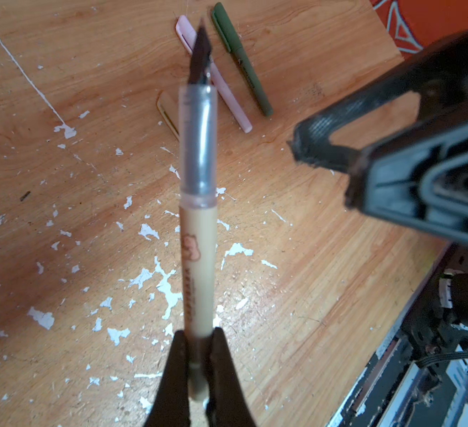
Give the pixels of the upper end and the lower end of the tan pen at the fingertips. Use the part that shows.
(197,24) and (199,400)
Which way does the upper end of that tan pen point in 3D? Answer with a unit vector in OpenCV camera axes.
(0.04, -0.94, -0.33)
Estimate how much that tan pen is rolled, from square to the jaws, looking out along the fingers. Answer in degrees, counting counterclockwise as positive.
1
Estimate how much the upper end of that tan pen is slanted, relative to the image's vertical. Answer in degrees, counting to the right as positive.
0
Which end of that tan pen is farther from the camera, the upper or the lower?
lower
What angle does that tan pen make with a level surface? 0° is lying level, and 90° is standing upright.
29 deg
